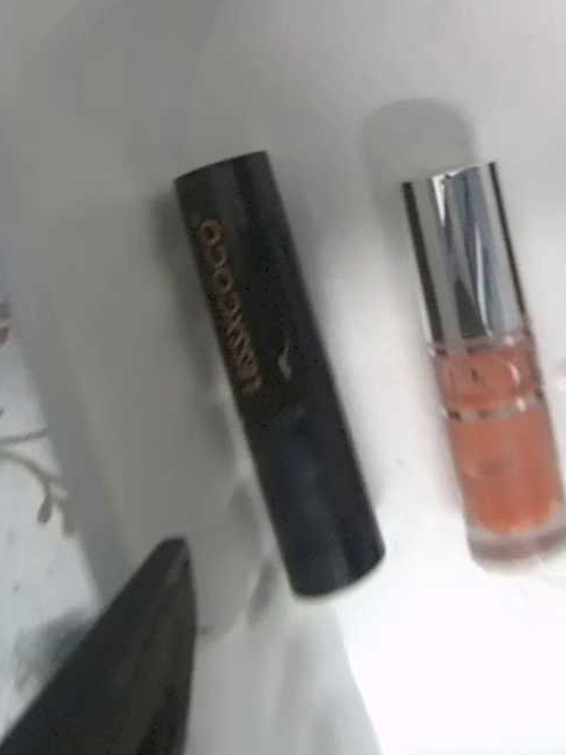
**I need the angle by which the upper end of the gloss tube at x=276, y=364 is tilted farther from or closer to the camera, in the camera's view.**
7 degrees closer.

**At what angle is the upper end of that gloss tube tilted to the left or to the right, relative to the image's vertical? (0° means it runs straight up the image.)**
15 degrees left.

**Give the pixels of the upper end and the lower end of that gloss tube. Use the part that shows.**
x=222, y=161 and x=337, y=590

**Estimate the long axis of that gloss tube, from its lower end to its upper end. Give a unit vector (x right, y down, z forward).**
(-0.30, -0.94, -0.14)

